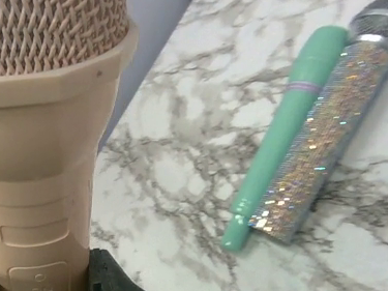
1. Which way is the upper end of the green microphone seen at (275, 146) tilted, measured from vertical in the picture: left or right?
Right.
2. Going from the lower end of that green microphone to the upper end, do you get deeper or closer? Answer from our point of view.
Deeper.
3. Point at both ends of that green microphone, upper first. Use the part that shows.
(334, 26) and (224, 248)
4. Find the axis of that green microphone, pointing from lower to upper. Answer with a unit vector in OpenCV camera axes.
[0.40, -0.90, 0.18]
